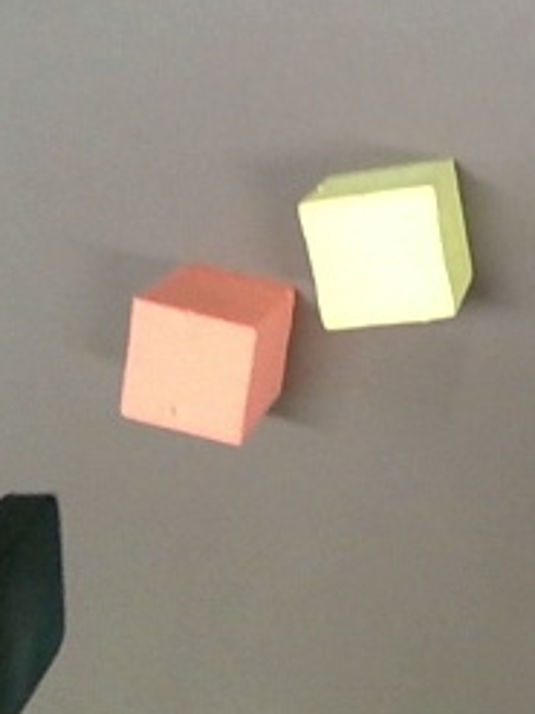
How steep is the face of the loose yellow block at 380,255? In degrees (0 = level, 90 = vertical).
1°
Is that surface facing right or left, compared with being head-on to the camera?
left
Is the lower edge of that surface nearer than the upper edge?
no
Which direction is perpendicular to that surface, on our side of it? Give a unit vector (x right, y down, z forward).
[-0.31, 0.36, -0.88]
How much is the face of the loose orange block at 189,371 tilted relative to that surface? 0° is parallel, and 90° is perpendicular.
0°
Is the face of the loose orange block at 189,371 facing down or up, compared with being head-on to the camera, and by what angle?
23° down
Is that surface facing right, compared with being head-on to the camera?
no
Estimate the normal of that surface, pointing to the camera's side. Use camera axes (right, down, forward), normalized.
[-0.30, 0.36, -0.88]
